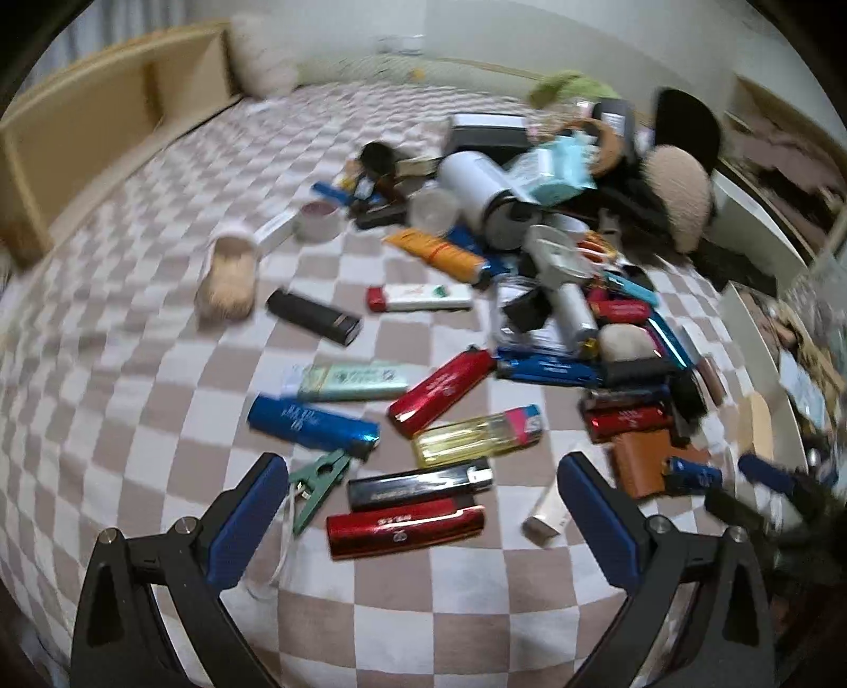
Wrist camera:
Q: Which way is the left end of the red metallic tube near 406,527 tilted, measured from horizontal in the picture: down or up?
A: Down.
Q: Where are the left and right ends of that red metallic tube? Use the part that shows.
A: 328,540 and 484,509
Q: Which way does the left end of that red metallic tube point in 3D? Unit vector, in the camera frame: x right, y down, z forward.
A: (-0.96, 0.11, -0.24)
